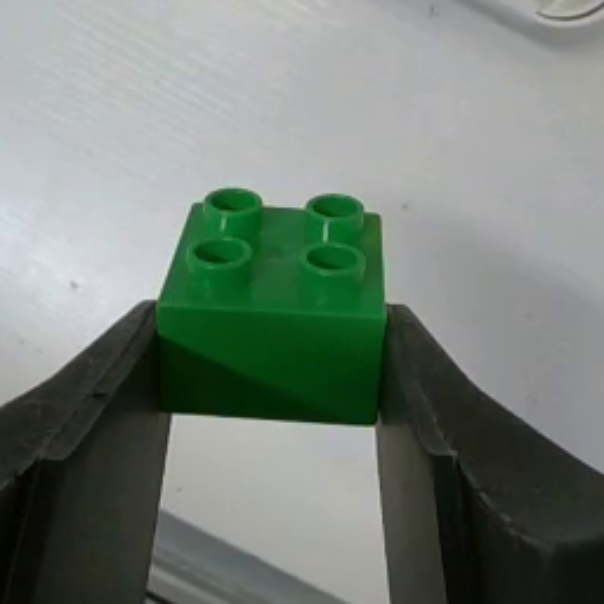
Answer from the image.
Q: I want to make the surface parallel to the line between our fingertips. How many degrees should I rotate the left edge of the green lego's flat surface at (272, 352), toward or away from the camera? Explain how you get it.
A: Normal (right, down, forward): [-0.06, 0.55, -0.83]
Line between the fingertips: [1.00, 0.00, -0.01]
Result: Turn it 3 degrees toward the camera
